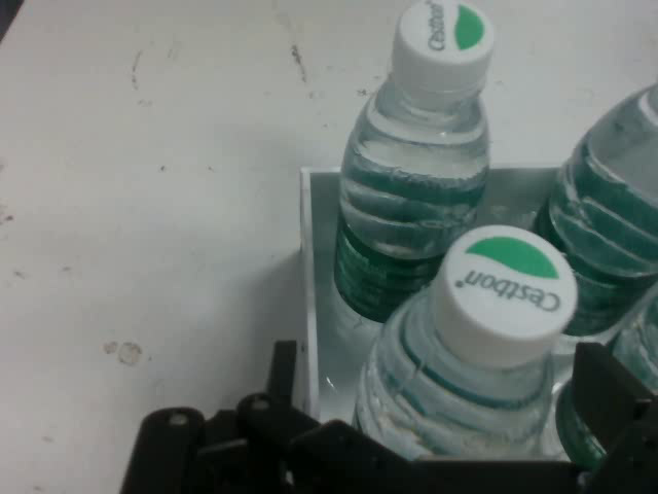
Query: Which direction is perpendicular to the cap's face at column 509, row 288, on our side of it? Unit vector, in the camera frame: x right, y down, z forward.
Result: (-0.02, -0.53, -0.85)
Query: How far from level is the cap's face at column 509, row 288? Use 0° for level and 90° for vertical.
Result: 3 deg
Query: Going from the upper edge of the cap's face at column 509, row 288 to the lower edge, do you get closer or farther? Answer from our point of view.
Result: Closer
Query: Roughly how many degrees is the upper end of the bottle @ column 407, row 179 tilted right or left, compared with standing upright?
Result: Right by 5 deg
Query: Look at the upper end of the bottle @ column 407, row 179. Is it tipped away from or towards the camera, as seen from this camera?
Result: Towards
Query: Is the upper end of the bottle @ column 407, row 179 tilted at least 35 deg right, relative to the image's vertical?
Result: No
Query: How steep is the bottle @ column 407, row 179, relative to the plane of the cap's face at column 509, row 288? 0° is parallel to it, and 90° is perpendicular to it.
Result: 76 deg
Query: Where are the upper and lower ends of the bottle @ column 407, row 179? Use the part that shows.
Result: column 467, row 4 and column 354, row 339
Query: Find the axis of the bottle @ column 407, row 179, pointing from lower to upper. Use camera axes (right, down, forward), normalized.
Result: (0.16, -0.67, -0.73)
